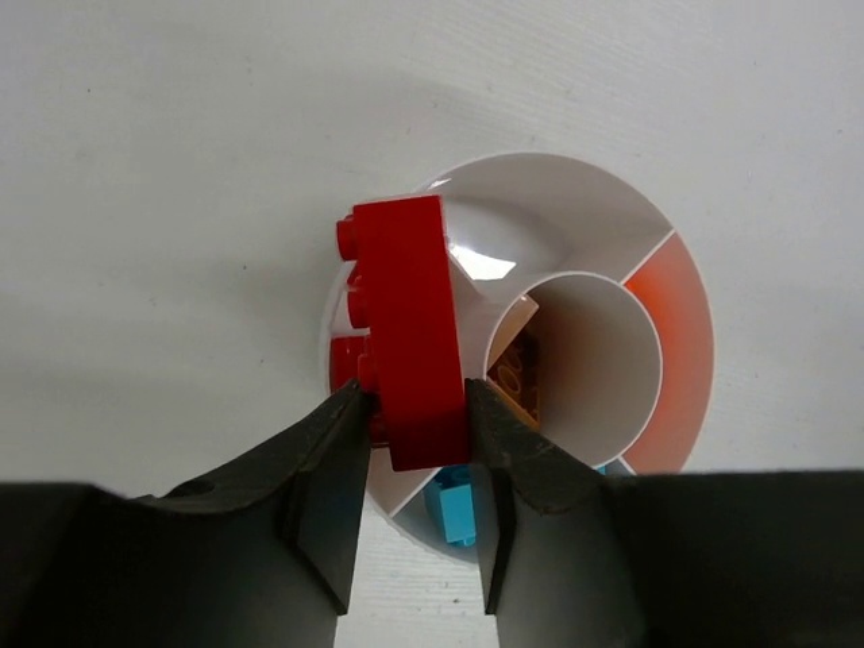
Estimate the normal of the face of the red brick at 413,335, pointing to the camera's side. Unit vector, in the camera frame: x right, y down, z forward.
[0.01, 0.22, -0.98]
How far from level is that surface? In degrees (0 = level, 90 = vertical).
18°
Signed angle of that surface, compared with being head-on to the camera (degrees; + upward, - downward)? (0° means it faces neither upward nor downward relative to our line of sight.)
-14
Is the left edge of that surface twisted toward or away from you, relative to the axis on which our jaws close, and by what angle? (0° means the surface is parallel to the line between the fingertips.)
1° toward
